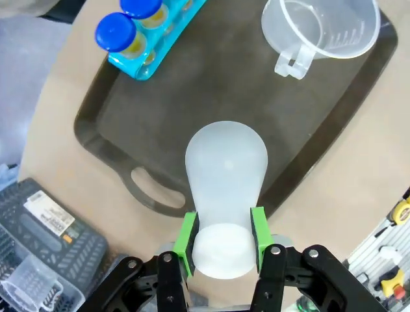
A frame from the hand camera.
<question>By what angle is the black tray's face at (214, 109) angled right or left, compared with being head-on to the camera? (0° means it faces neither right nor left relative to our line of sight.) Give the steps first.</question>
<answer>Normal (right, down, forward): (-0.07, 0.31, -0.95)
Result: Left by 2°</answer>
